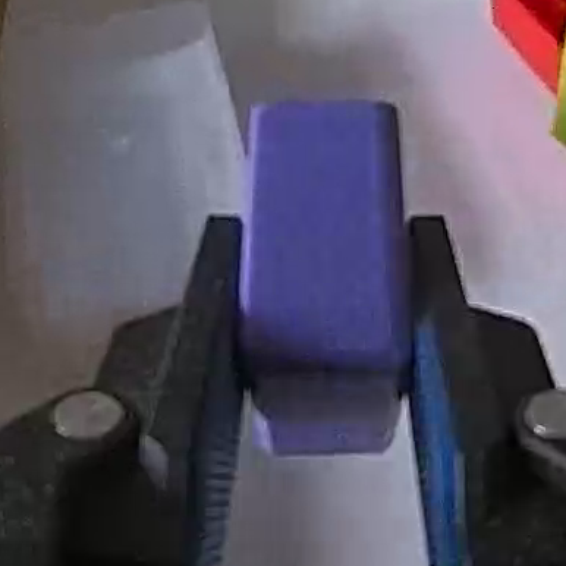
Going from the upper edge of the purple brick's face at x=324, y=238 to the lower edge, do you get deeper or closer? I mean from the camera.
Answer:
Closer
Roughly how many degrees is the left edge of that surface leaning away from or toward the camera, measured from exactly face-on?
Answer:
2 degrees away
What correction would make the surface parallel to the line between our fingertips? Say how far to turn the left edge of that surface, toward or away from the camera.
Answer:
Turn it 3 degrees toward the camera
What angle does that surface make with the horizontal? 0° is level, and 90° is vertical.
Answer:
7 degrees
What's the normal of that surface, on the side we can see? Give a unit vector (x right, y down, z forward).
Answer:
x=-0.07, y=-0.43, z=-0.90
